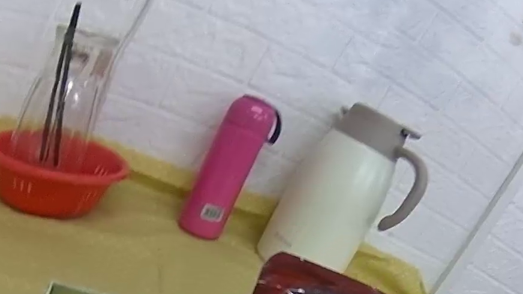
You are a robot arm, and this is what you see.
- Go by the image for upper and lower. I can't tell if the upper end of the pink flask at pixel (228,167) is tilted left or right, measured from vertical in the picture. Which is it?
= Right
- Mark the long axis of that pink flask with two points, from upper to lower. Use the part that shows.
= (263,101) and (195,235)
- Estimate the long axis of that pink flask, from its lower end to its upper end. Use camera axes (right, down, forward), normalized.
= x=0.45, y=-0.89, z=-0.01
